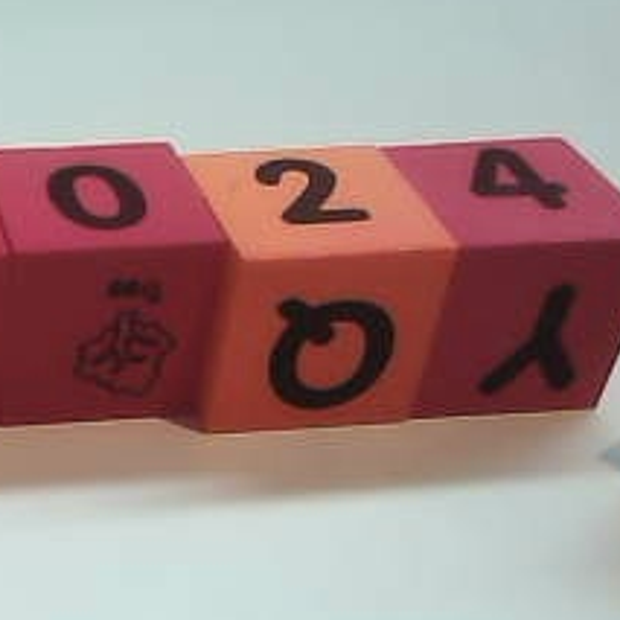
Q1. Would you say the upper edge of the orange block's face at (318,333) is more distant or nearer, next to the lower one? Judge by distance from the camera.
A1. nearer

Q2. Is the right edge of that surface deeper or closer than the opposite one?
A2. deeper

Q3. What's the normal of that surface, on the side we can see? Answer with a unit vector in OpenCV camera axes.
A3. x=0.34, y=0.55, z=-0.76

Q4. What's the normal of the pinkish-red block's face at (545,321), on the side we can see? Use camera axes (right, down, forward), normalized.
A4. x=0.34, y=0.56, z=-0.75

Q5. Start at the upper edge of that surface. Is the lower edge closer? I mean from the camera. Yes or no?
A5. no

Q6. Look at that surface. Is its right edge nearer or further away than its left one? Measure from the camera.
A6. further away

